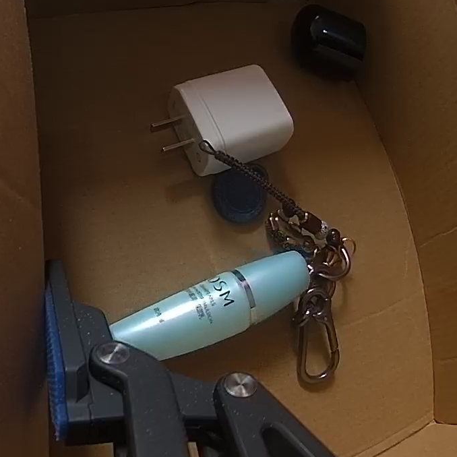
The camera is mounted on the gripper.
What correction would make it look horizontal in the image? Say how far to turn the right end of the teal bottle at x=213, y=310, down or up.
turn it 23° down
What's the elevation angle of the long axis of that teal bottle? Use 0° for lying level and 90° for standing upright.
2°
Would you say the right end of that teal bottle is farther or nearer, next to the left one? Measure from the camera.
farther
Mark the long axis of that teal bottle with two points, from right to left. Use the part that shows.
x=308, y=265 and x=115, y=347
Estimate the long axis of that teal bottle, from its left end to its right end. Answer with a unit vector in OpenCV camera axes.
(0.86, -0.33, 0.38)
